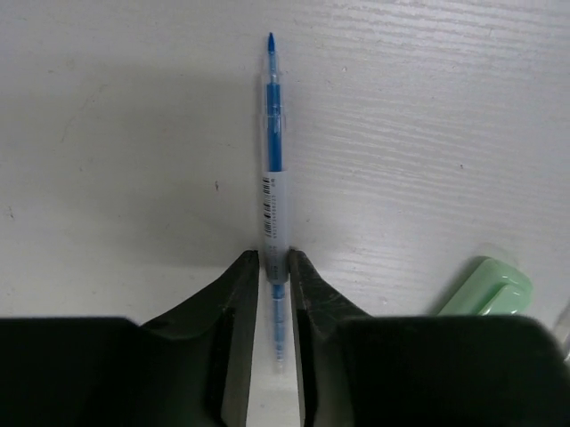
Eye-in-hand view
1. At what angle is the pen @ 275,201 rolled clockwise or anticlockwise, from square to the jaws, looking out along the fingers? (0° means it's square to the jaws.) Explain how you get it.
Ends: upper 271,33; lower 279,363
Axis, lower to upper (right, down, forward): [-0.01, -0.93, -0.37]
Fingers: [0.00, -0.77, 0.64]
Result: 0°
